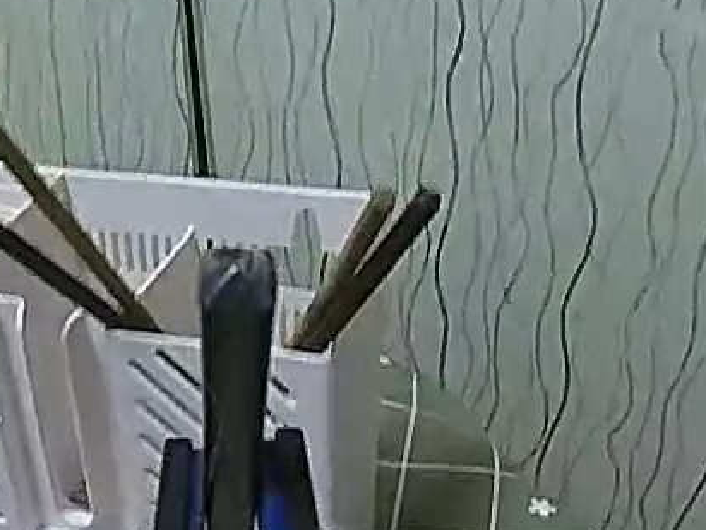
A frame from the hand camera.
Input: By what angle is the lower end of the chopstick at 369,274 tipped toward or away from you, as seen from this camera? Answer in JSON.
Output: {"direction": "away", "degrees": 52}
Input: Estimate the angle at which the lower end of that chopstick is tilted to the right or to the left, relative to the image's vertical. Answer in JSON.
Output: {"direction": "left", "degrees": 39}
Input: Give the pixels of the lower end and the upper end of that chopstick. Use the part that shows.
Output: 302,356 and 435,192
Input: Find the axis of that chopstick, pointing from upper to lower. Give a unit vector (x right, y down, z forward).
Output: [-0.38, 0.50, 0.78]
